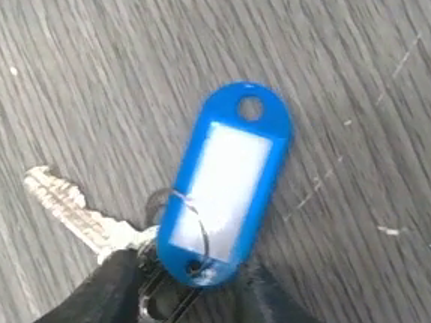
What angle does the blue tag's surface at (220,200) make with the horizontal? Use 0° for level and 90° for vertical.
2°
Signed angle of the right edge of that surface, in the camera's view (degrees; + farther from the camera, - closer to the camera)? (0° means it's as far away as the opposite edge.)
-7
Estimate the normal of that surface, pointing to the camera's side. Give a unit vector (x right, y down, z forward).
(-0.13, -0.06, -0.99)
